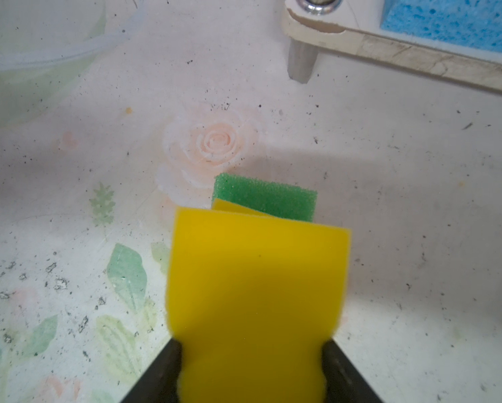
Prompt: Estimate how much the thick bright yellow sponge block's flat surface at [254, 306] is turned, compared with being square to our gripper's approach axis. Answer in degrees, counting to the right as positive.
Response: -3

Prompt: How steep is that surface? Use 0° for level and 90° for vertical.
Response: 2°

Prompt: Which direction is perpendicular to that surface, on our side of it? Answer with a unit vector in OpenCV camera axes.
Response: x=-0.03, y=-0.16, z=-0.99

